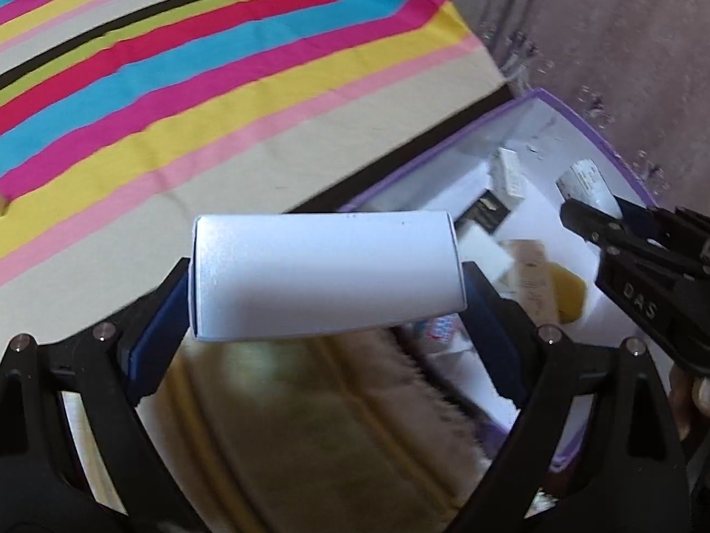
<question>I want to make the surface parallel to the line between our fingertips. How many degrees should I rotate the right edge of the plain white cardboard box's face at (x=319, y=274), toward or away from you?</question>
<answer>Turn it 8° toward me</answer>
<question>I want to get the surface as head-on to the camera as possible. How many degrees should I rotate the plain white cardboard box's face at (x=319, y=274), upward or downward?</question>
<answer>Turn it 7° down</answer>
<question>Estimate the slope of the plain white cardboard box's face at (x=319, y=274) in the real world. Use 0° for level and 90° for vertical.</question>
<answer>14°</answer>
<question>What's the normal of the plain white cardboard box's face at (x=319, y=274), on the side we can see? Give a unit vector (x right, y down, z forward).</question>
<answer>(0.23, -0.15, -0.96)</answer>
